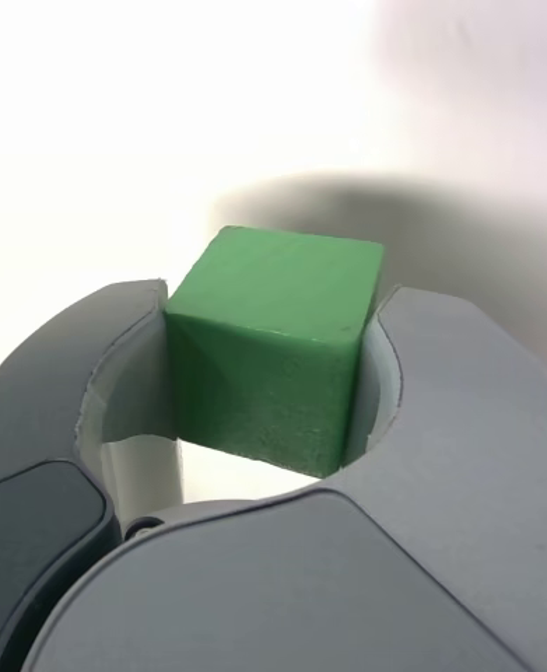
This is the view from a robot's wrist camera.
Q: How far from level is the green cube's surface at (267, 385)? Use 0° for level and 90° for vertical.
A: 3°
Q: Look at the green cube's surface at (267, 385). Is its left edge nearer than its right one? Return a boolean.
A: false
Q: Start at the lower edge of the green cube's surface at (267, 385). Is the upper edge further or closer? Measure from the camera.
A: closer
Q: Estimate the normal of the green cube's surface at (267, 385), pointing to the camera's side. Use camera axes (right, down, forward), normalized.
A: [-0.26, 0.53, -0.81]
